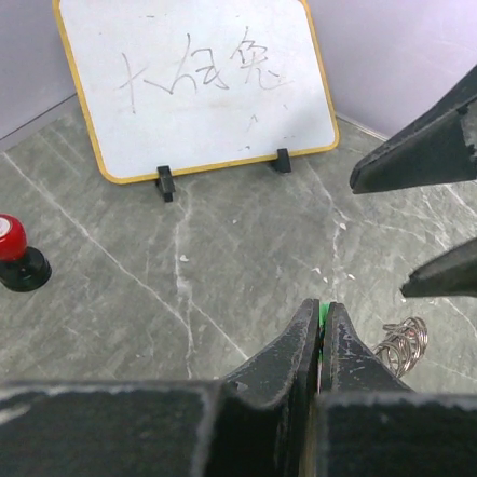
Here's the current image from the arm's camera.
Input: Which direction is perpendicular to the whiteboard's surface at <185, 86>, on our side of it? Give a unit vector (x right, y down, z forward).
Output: x=0.21, y=-0.07, z=-0.98
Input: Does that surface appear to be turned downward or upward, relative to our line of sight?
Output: up
